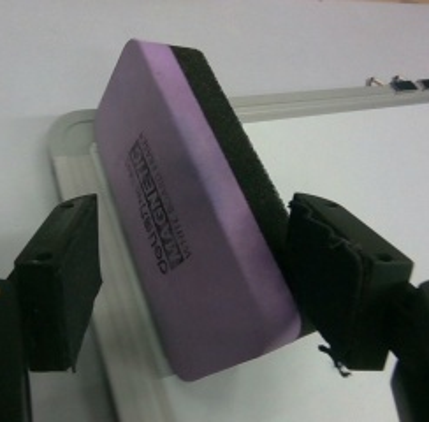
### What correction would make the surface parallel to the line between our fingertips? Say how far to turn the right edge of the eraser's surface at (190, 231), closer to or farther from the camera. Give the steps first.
Normal (right, down, forward): (-0.69, 0.03, -0.72)
Line between the fingertips: (0.99, 0.00, 0.15)
Result: turn it farther from the camera by 52 deg

